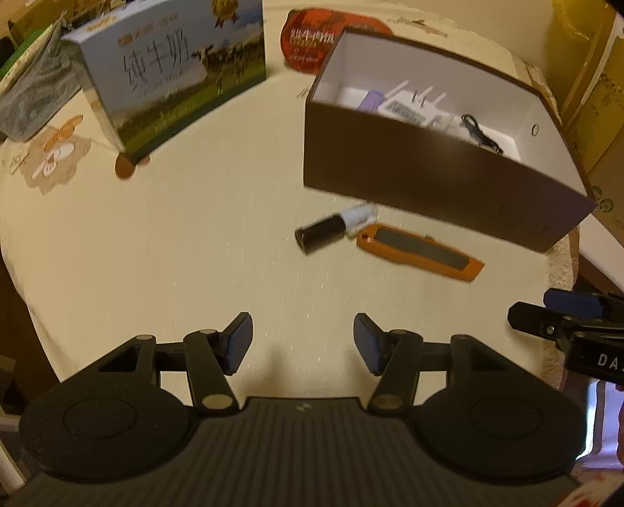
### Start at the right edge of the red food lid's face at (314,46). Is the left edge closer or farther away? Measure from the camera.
Farther away.

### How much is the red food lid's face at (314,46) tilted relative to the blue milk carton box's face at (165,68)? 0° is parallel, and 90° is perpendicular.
71°.

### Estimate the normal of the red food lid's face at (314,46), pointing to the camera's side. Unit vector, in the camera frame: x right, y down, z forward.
x=-0.29, y=0.64, z=-0.71

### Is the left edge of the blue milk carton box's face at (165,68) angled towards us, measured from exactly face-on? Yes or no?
Yes.

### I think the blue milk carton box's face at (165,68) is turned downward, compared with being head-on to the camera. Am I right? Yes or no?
Yes.

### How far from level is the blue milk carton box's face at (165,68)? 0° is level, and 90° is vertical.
89°.

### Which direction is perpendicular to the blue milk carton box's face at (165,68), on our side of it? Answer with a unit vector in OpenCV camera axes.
x=0.78, y=0.58, z=-0.26

